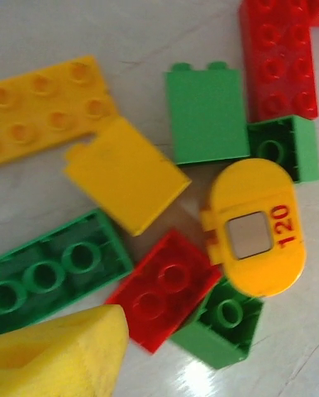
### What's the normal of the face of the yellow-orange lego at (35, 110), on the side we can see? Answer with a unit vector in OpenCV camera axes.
[-0.01, 0.06, -1.00]

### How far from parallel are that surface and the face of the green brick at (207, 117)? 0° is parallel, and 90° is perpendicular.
2°

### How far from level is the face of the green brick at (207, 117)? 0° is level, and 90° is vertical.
1°

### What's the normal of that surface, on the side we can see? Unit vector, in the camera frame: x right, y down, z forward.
[-0.04, 0.03, -1.00]

